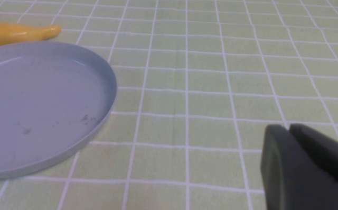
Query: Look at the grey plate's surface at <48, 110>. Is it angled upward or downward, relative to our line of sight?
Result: upward
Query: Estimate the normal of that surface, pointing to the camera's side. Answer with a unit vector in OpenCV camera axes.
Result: x=0.06, y=-0.73, z=-0.68
